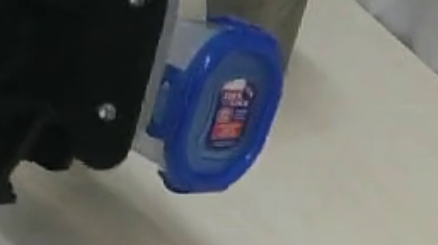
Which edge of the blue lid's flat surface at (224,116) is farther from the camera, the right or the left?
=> the right edge
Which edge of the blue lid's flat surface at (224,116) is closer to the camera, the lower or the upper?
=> the upper edge
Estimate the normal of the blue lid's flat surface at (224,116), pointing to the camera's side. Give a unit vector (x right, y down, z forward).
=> (0.65, 0.46, -0.61)
